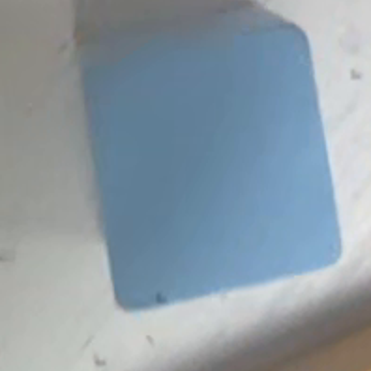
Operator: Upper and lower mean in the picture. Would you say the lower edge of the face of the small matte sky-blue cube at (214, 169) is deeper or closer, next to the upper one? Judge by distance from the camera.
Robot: Deeper
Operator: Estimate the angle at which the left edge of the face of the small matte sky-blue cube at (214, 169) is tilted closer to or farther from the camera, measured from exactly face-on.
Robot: Closer by 7°
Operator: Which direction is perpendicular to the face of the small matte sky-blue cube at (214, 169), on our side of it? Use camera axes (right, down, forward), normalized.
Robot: (0.10, 0.22, -0.97)
